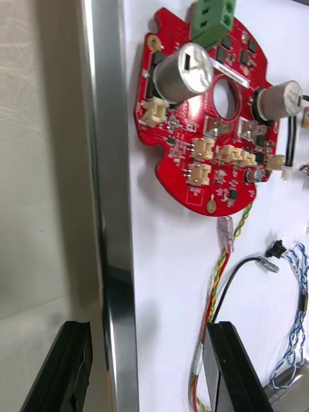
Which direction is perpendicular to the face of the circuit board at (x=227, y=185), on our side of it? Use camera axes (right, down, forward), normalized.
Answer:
x=0.53, y=0.15, z=-0.83
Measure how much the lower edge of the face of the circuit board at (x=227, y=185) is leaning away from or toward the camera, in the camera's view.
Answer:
8° away
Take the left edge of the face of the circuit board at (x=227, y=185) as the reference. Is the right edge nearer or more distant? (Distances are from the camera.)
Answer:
more distant
